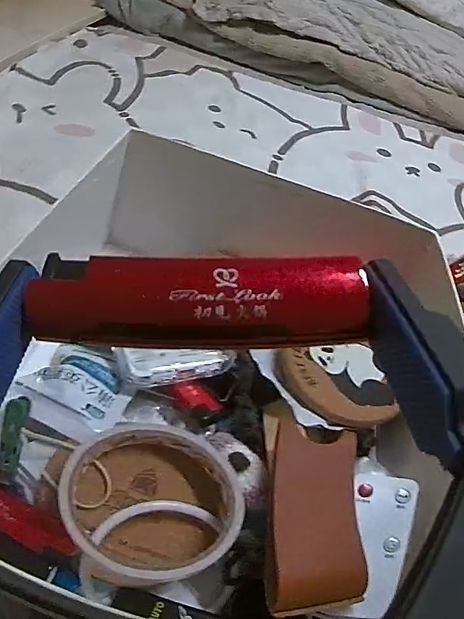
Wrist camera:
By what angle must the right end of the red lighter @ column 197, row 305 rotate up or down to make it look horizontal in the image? 0°
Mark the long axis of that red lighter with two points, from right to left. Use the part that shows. column 369, row 298 and column 25, row 297
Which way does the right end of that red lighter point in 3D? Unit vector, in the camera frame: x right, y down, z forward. (1.00, -0.01, 0.06)
